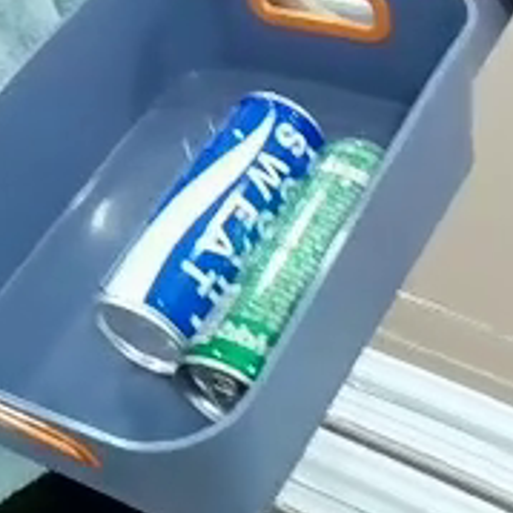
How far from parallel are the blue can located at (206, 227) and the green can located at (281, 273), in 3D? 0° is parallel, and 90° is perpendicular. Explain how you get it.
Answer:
Ends: upper (297, 105); lower (118, 351)
Axis, lower to upper (right, down, forward): x=0.49, y=-0.72, z=0.50
Other ends: upper (366, 138); lower (196, 409)
Other axis, lower to upper: x=0.46, y=-0.73, z=0.51
Result: 2°
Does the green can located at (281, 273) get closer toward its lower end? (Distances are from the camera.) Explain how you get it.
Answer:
Ends: lower (196, 409); upper (366, 138)
Axis, upper to lower (right, down, forward): x=-0.46, y=0.73, z=-0.51
Result: yes
